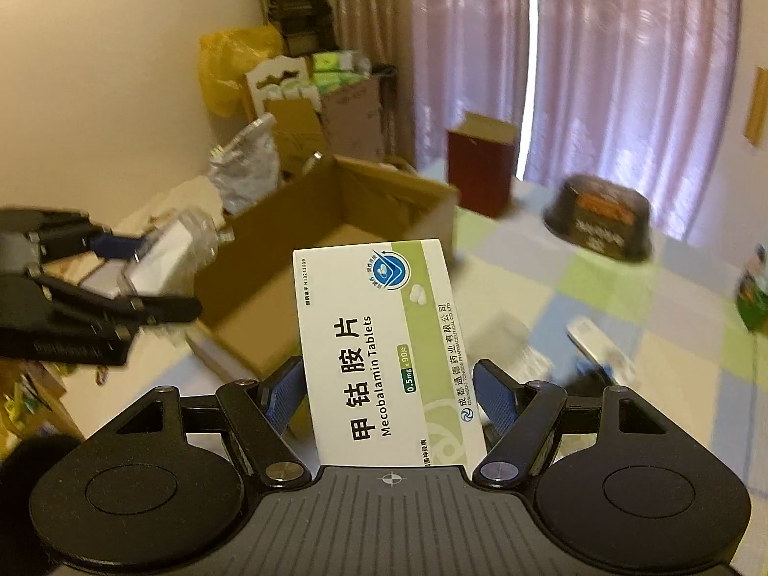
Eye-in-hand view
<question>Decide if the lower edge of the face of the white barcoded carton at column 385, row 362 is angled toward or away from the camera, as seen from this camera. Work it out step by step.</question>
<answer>Normal (right, down, forward): x=0.09, y=-0.44, z=-0.90
Result: toward the camera</answer>
